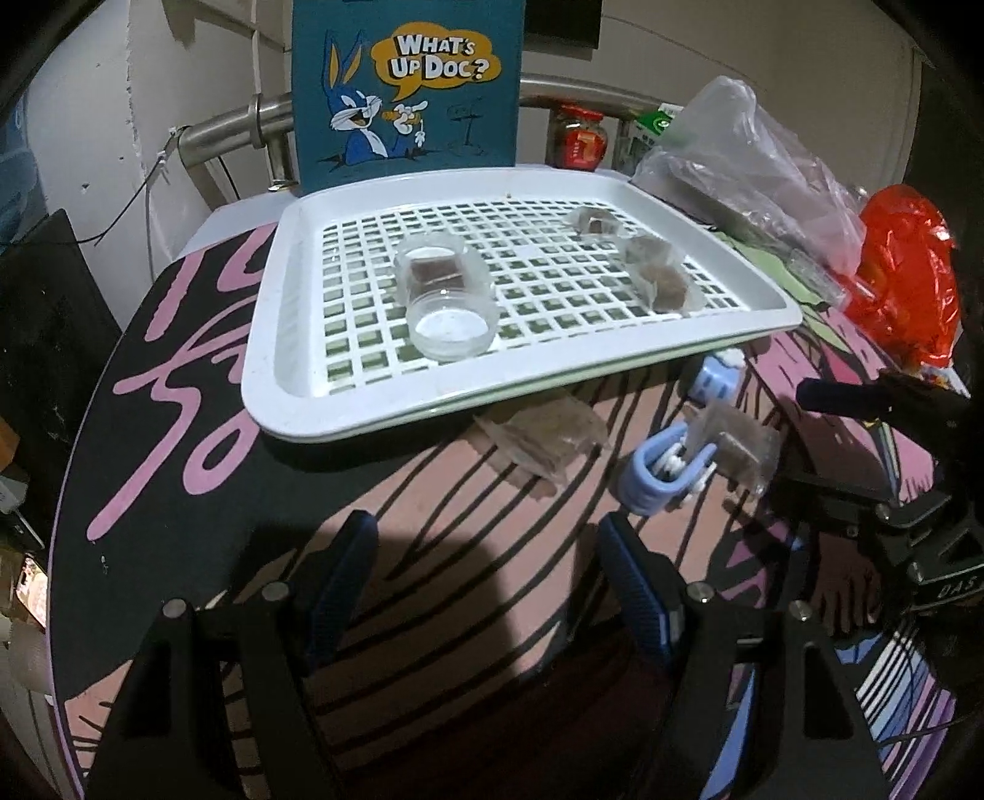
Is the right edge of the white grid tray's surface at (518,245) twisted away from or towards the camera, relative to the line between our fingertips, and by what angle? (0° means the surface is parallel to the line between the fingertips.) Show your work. Normal (right, down, forward): x=0.06, y=-0.66, z=-0.75
Line between the fingertips: x=1.00, y=0.01, z=0.03
Result: away by 2°
